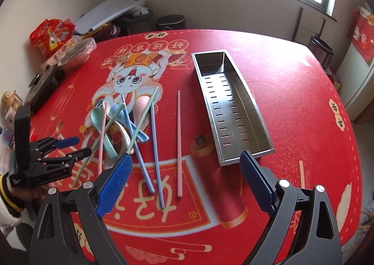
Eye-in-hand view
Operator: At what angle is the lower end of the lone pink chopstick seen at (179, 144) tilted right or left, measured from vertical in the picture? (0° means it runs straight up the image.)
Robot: Right by 1 degree.
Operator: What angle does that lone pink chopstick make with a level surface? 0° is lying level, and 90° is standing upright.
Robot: 1 degree.
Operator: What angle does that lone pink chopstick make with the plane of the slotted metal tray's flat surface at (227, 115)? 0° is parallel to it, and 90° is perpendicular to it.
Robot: 0 degrees.
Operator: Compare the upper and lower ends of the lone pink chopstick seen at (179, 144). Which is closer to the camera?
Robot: Lower.
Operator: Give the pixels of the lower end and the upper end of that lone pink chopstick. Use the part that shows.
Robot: (180, 198) and (178, 90)
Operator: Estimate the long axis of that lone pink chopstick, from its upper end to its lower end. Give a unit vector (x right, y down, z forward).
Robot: (0.04, 0.89, -0.46)
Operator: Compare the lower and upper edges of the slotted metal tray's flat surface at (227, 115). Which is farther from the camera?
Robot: Upper.
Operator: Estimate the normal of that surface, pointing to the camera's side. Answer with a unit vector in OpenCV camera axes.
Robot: (-0.09, -0.45, -0.89)
